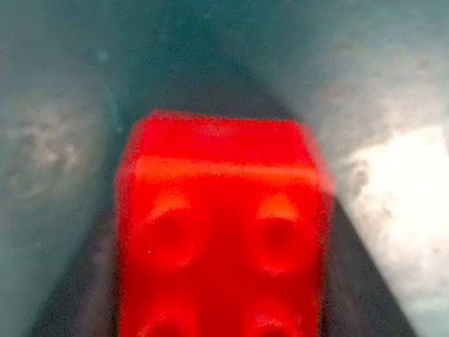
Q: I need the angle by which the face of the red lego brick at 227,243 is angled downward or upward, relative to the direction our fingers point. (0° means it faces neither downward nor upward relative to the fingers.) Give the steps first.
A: Normal (right, down, forward): (0.07, 0.34, -0.94)
Fingers: (-0.03, -0.78, 0.63)
Result: upward by 31°
